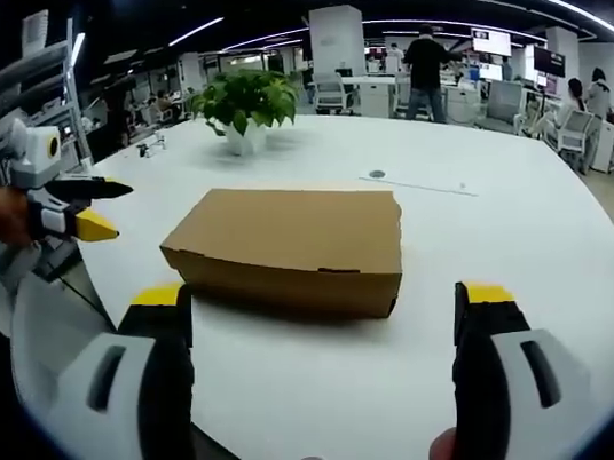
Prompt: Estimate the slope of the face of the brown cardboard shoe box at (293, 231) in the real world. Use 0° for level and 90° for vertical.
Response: 1°

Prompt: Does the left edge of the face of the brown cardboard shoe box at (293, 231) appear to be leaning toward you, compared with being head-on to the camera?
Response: no

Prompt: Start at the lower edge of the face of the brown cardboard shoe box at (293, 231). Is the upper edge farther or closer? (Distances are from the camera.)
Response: farther

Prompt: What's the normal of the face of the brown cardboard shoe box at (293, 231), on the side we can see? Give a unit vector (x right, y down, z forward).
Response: [-0.13, -0.77, -0.63]

